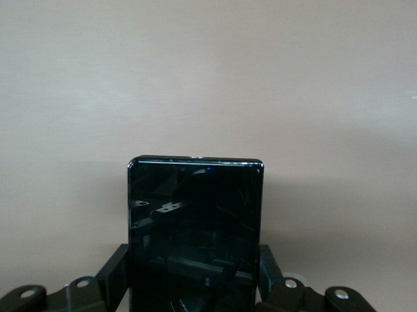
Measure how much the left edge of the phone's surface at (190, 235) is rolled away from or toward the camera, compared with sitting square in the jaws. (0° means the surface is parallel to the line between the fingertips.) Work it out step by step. Normal (right, down, forward): x=0.00, y=0.08, z=-1.00
Line between the fingertips: x=1.00, y=-0.02, z=-0.01
Result: 0 degrees
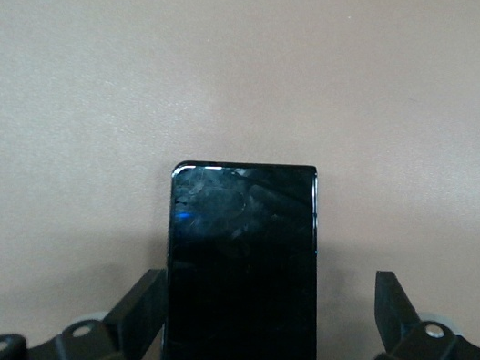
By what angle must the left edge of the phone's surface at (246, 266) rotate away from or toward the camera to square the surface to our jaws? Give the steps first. Normal (right, down, forward): x=0.01, y=-0.02, z=-1.00
Line between the fingertips: x=0.99, y=-0.01, z=-0.16
Result: turn it away from the camera by 9 degrees
